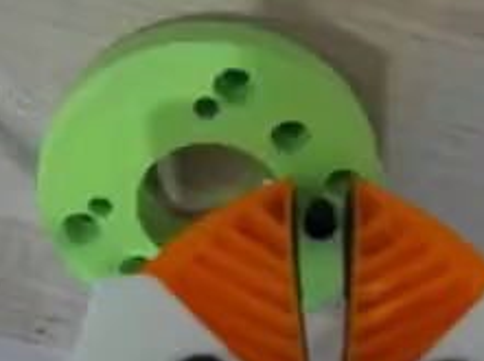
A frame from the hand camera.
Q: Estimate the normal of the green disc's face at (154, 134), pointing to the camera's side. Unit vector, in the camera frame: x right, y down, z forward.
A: [-0.05, 0.50, -0.87]
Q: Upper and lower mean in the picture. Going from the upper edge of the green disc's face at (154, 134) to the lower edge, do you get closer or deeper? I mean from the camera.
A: deeper
